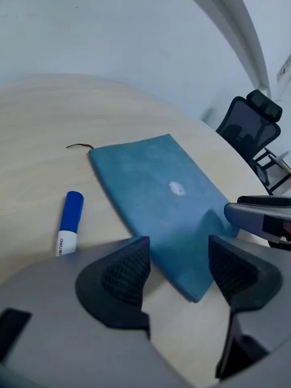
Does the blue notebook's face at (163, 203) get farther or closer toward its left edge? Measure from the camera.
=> Closer.
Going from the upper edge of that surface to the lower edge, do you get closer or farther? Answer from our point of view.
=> Closer.
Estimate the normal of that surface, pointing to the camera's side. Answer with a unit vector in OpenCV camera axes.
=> [0.20, -0.53, -0.82]
